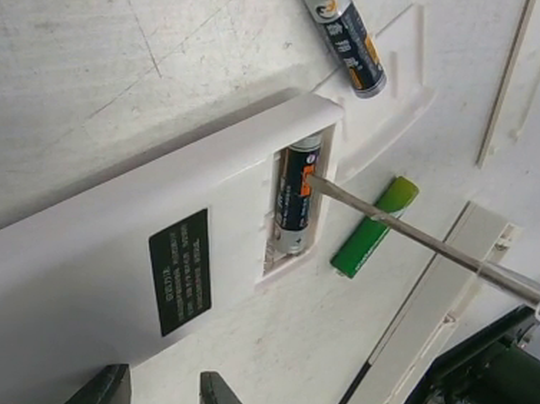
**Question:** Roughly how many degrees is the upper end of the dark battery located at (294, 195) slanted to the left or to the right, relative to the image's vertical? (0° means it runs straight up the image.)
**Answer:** 7° right

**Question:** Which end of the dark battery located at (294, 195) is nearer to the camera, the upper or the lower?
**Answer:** Upper

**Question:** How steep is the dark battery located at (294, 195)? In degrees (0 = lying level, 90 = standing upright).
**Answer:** 3°

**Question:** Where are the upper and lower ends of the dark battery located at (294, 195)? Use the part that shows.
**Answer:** (302, 133) and (287, 254)

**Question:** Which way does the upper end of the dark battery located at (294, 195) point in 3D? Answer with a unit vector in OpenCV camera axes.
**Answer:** [0.06, -0.78, -0.63]

